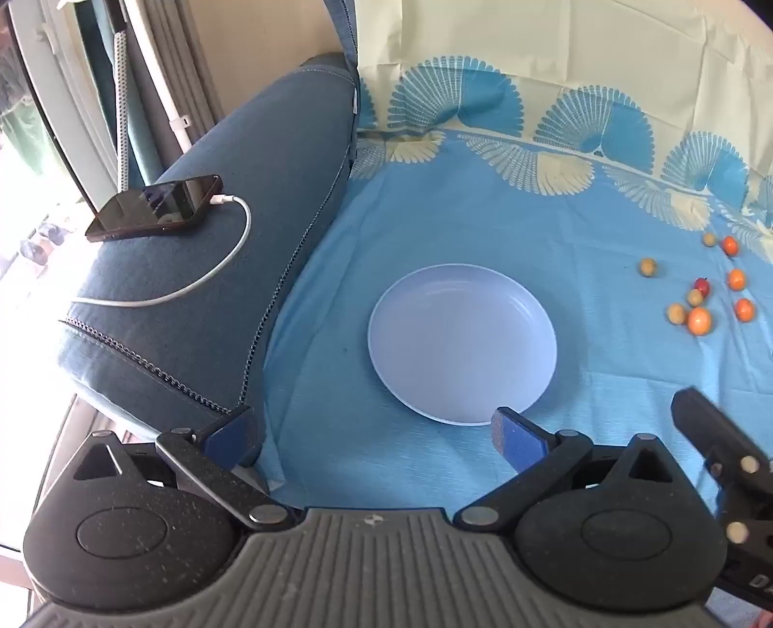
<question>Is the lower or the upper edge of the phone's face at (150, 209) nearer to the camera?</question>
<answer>The lower edge</answer>
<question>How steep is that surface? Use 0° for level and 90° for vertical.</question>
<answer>2°</answer>
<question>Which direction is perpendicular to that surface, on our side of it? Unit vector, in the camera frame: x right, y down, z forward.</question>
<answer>[-0.02, -0.56, -0.83]</answer>
